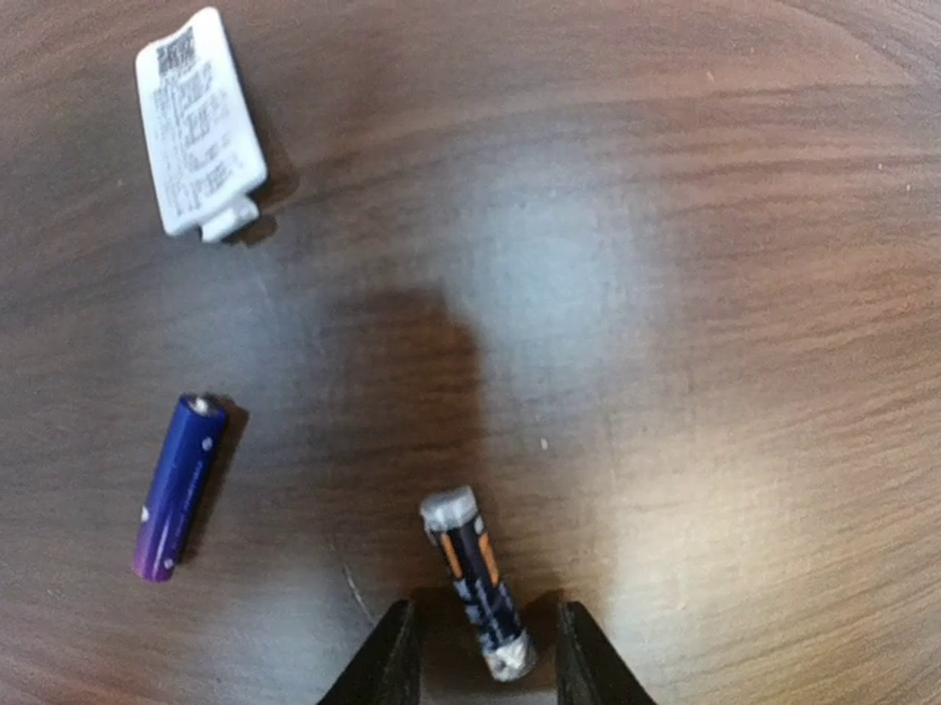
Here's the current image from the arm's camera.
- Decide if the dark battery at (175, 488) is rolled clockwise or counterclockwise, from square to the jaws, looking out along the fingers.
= CW.
